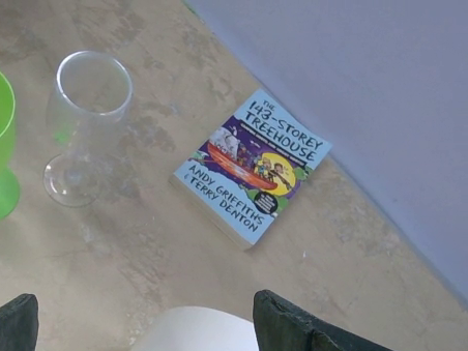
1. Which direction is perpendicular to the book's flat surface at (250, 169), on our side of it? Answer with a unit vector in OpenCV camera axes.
(0.40, -0.45, -0.80)
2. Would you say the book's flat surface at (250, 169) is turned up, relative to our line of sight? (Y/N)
Y
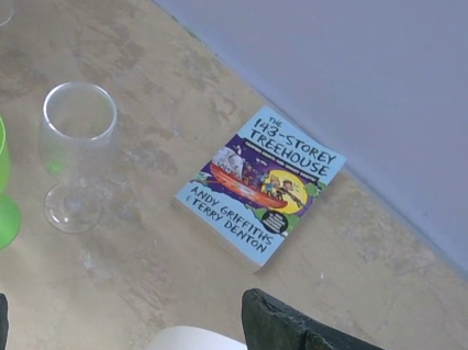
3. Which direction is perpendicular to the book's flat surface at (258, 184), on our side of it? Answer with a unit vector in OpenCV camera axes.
(0.30, -0.52, -0.80)
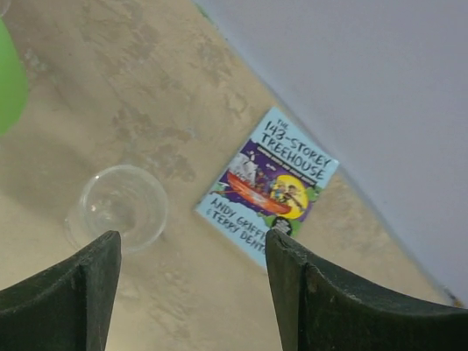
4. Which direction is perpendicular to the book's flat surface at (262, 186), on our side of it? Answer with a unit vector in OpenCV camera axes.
(0.44, -0.23, -0.87)
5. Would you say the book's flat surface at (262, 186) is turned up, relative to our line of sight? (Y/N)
Y
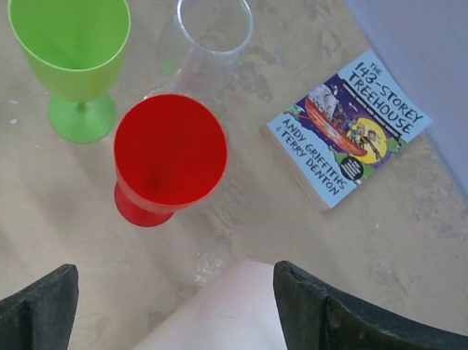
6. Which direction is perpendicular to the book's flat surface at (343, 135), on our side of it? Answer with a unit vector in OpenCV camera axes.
(0.32, -0.27, -0.91)
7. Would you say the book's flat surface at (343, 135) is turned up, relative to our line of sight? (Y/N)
Y
